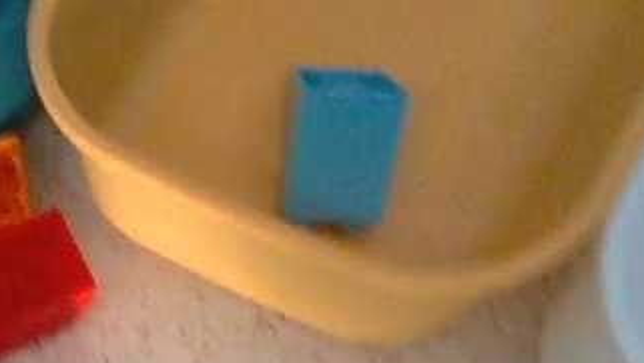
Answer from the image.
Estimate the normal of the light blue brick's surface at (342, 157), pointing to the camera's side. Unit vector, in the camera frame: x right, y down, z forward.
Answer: [0.05, 0.26, -0.97]
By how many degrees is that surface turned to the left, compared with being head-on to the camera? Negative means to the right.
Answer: -4
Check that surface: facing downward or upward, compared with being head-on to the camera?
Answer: downward
